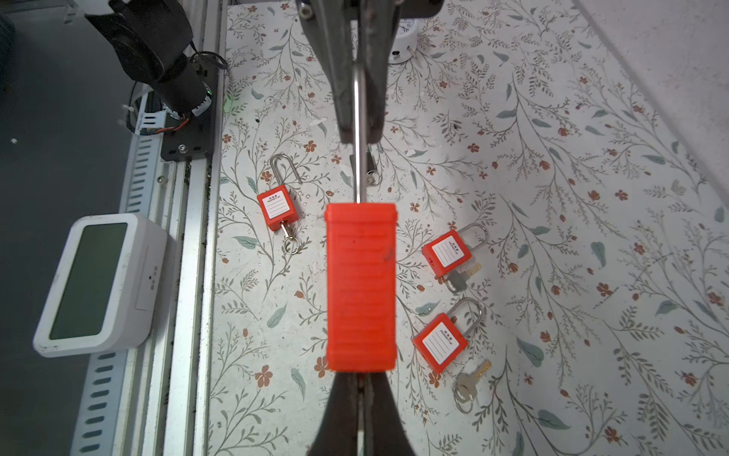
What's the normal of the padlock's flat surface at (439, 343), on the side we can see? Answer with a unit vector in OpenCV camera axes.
[0.02, -0.37, -0.93]
